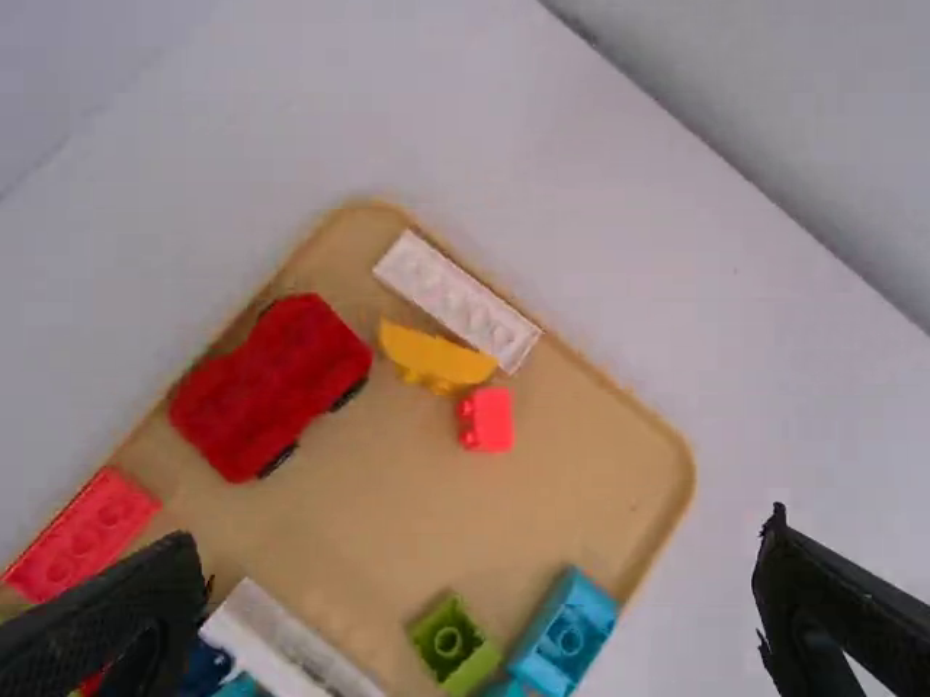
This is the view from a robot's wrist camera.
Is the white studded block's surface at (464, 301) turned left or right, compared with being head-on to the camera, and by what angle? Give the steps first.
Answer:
Normal (right, down, forward): x=0.13, y=-0.11, z=-0.99
Result: right by 7°
